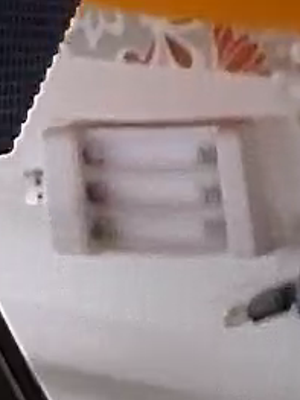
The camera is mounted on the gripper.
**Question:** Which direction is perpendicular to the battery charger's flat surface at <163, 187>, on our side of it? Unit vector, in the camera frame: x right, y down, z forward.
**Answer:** x=-0.43, y=0.07, z=-0.90

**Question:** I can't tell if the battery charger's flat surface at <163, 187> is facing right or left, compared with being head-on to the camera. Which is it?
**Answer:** left

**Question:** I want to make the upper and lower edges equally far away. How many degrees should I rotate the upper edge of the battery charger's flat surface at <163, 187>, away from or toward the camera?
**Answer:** turn it away from the camera by 4°

